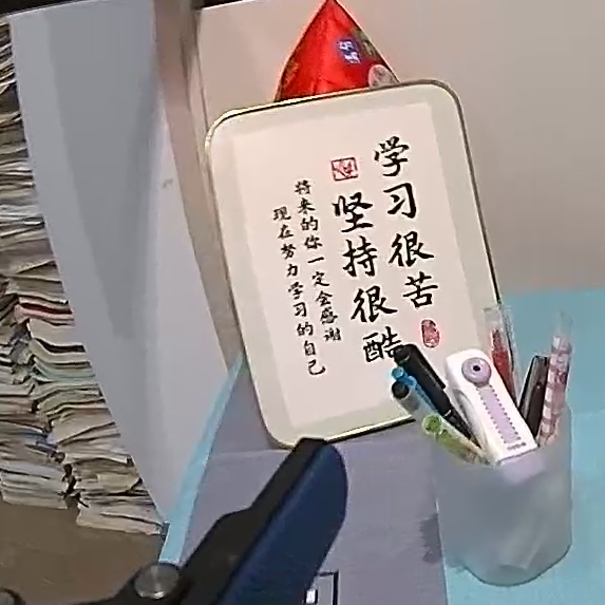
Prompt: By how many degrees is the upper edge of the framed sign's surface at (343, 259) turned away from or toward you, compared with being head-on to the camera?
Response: 3° away from me.

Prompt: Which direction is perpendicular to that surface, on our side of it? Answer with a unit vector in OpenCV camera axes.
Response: x=0.00, y=0.01, z=-1.00

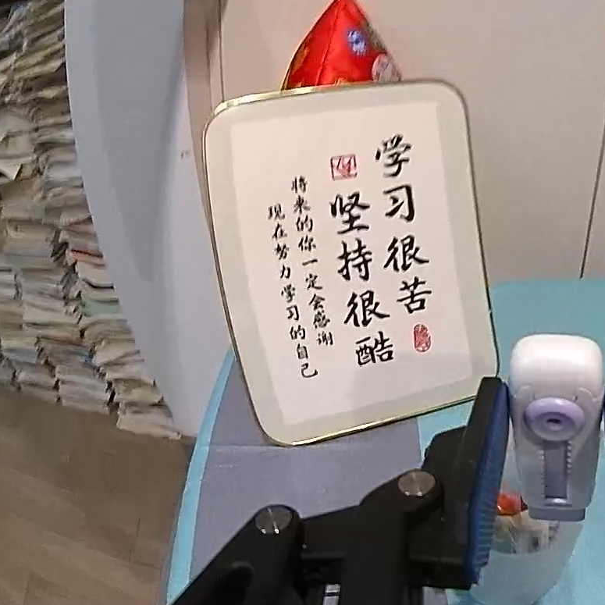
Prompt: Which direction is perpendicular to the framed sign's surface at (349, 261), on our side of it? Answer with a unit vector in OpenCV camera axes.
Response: x=0.00, y=0.16, z=-0.99

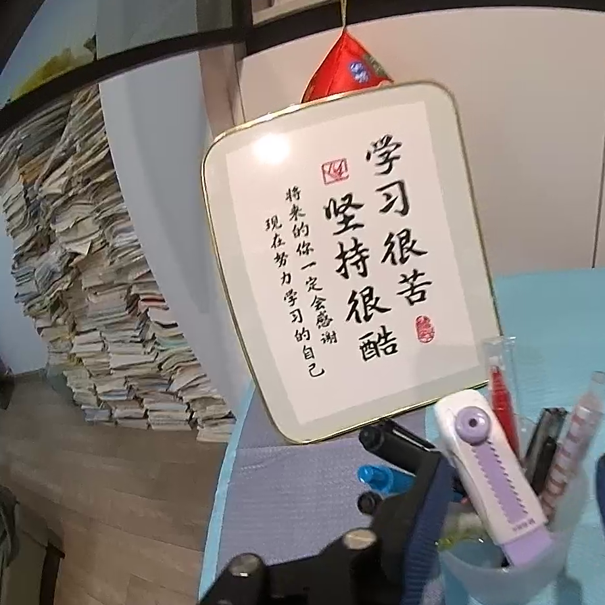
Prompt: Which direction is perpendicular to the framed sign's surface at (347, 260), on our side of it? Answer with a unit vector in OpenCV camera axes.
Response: x=-0.14, y=0.13, z=-0.98

